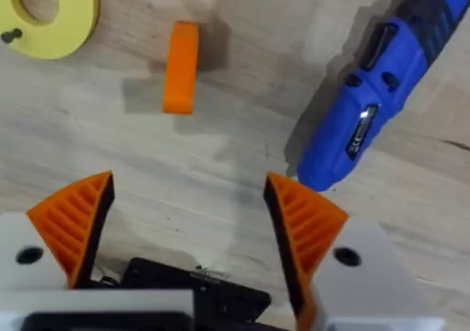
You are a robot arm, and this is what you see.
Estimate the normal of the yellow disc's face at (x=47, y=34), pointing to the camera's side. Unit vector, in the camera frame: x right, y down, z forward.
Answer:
(0.10, 0.57, -0.82)
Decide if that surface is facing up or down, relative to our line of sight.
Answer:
down
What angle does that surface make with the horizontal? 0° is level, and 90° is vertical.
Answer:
0 degrees
